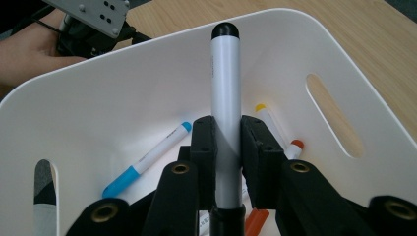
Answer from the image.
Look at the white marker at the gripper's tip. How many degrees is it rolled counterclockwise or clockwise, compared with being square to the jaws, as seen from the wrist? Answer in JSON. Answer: {"direction": "counterclockwise", "degrees": 2}
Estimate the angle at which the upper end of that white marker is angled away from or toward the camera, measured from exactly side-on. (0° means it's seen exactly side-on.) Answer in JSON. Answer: {"direction": "away", "degrees": 2}
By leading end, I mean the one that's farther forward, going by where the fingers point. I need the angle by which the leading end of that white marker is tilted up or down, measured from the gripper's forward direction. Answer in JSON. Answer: {"direction": "up", "degrees": 72}
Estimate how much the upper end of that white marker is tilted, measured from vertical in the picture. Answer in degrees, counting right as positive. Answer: -1
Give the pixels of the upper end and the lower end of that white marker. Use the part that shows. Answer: (225, 22) and (230, 208)
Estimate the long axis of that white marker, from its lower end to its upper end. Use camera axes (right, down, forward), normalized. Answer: (-0.02, -1.00, 0.02)
